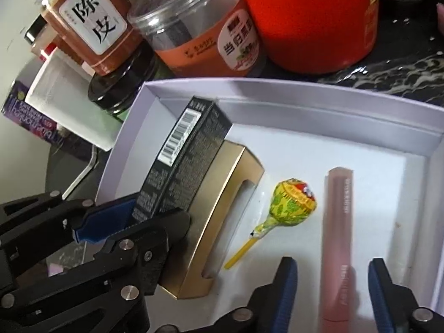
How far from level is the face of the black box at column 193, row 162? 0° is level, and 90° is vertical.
89°
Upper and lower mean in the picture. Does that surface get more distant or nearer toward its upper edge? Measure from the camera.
nearer
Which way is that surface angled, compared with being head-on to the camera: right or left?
right
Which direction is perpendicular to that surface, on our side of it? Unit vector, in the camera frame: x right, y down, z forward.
x=0.74, y=0.33, z=-0.59
